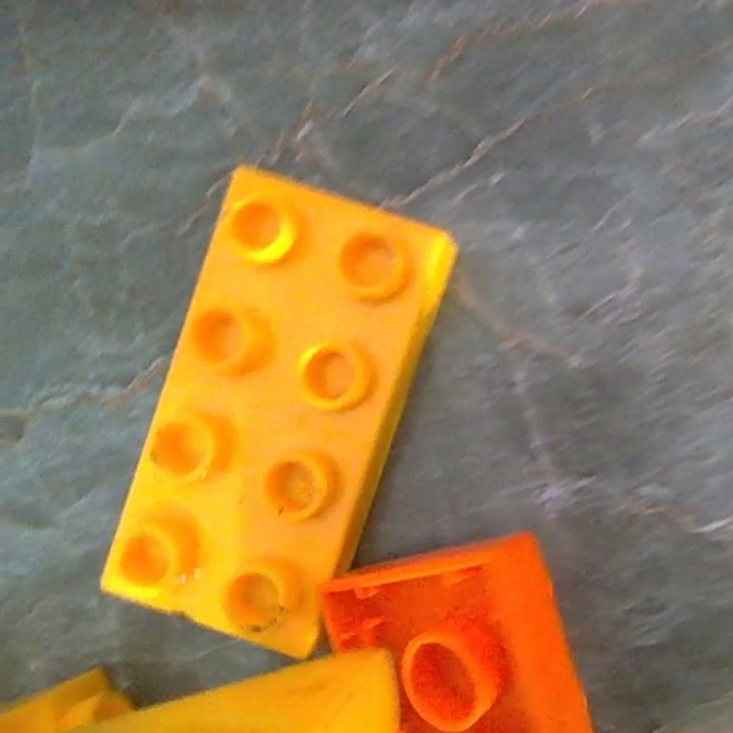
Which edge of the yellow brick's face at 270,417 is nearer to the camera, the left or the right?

the right edge

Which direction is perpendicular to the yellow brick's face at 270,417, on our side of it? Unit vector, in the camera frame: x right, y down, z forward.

(-0.24, -0.07, -0.97)

